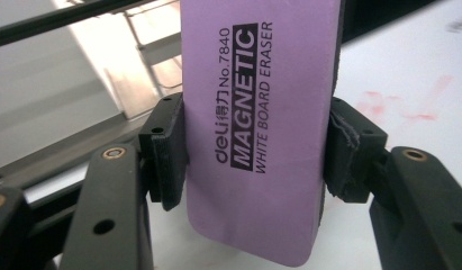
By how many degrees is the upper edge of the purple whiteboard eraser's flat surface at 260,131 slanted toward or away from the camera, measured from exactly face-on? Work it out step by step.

Normal (right, down, forward): [-0.40, 0.24, -0.89]
Result: Toward the camera by 13°.

